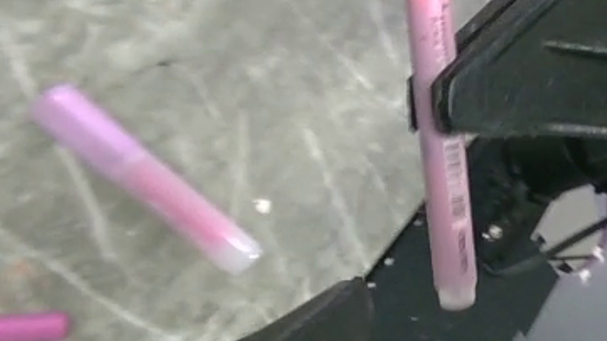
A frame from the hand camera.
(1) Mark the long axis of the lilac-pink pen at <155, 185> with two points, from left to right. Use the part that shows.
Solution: <43, 94> and <251, 264>
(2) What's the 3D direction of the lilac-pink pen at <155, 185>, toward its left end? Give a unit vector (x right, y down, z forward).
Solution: (-0.70, -0.69, -0.16)
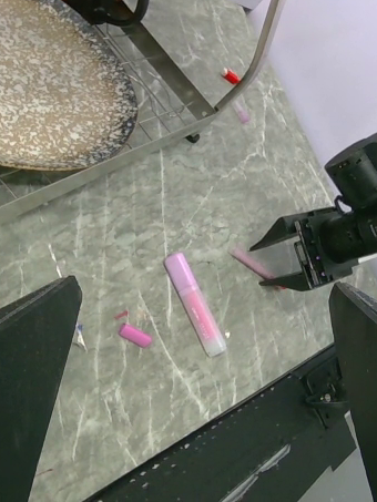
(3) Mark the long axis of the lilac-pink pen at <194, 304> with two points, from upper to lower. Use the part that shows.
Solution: <171, 254> and <219, 354>
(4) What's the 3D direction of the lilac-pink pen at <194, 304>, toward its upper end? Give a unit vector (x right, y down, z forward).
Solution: (-0.43, -0.89, 0.14)
